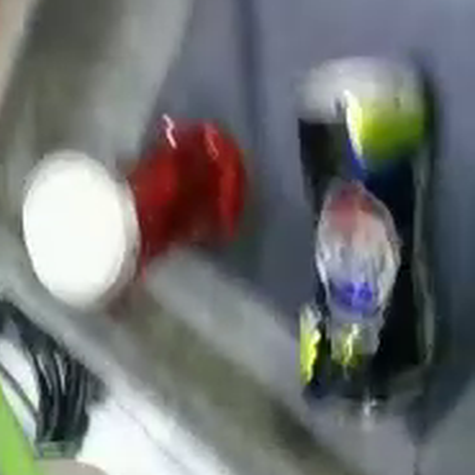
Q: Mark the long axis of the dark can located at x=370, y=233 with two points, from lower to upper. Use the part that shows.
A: x=367, y=409 and x=357, y=58
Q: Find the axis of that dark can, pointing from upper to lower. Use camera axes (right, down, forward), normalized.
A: [0.07, 0.98, 0.19]
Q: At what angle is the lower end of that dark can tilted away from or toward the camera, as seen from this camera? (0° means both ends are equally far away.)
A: Away from the camera by 12 deg.
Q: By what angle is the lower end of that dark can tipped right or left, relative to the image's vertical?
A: Right by 2 deg.
